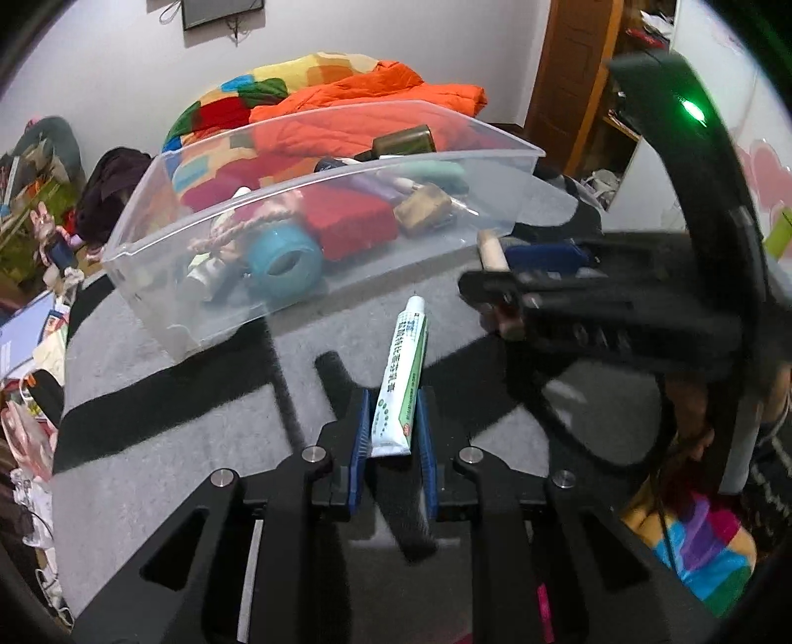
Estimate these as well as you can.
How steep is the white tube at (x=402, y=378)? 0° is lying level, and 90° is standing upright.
6°.
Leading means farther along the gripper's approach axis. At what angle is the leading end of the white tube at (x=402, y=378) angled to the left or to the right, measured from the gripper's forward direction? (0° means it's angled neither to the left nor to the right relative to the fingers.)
To the right by 11°.
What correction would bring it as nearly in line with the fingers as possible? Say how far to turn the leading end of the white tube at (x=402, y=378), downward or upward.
Turn it downward by 30°.
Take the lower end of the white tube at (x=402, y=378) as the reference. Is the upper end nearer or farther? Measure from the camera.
Farther.
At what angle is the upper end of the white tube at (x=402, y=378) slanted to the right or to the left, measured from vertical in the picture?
To the right by 11°.
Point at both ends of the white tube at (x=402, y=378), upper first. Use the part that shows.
(x=417, y=296) and (x=386, y=460)
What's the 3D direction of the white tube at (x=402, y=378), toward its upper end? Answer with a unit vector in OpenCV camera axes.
[0.17, -0.70, 0.69]
